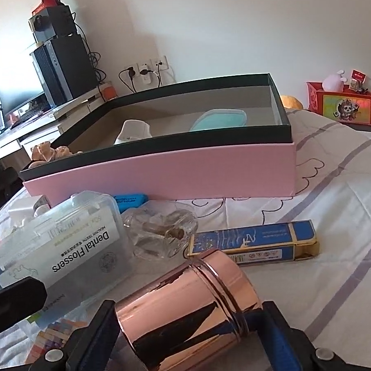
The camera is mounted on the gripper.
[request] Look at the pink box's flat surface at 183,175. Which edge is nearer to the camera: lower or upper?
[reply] the upper edge
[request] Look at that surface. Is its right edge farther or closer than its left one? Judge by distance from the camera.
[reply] closer
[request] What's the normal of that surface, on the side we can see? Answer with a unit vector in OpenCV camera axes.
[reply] (-0.22, 0.55, -0.80)
